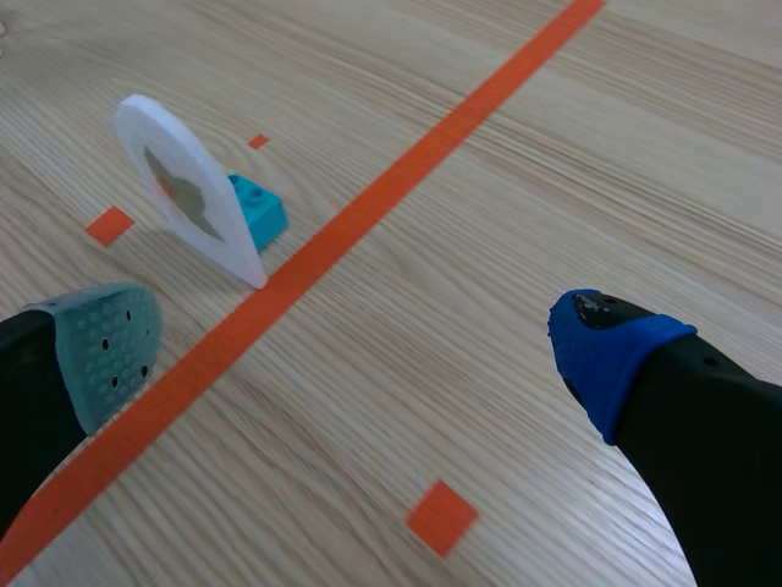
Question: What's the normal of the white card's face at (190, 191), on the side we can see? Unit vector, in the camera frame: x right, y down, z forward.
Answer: x=-0.55, y=0.70, z=-0.45

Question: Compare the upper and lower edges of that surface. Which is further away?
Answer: Lower.

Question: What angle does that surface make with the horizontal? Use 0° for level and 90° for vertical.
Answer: 85 degrees.

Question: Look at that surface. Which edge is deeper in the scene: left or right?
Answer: Left.

